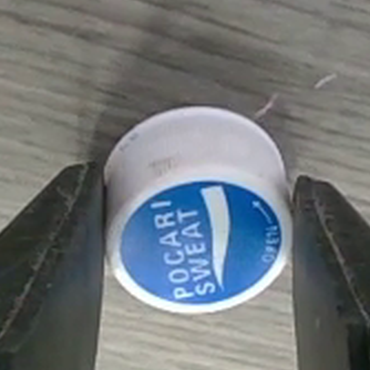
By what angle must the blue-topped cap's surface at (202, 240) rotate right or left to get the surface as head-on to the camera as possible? Turn it 7° left
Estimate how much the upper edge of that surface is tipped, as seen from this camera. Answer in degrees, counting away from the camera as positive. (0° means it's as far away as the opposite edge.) -35
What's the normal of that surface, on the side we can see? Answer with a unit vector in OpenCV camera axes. x=0.09, y=0.52, z=-0.85
